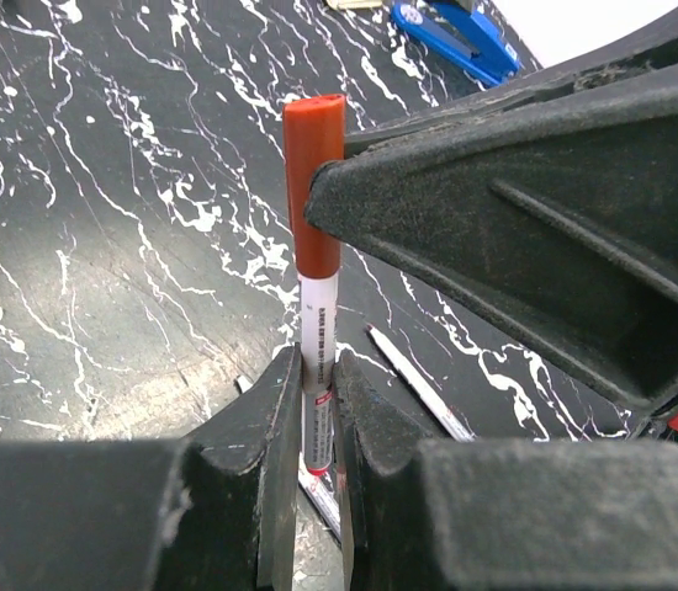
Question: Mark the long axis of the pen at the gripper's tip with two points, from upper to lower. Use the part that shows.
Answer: (305, 95) and (322, 474)

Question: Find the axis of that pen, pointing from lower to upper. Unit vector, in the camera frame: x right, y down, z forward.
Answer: (0.00, -0.74, -0.67)

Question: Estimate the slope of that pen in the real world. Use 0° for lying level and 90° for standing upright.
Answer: 57°

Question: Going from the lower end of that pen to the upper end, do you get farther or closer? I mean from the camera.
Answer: closer

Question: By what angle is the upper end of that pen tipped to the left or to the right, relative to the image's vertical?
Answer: left by 3°

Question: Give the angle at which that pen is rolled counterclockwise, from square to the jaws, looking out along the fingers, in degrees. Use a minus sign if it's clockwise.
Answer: 1

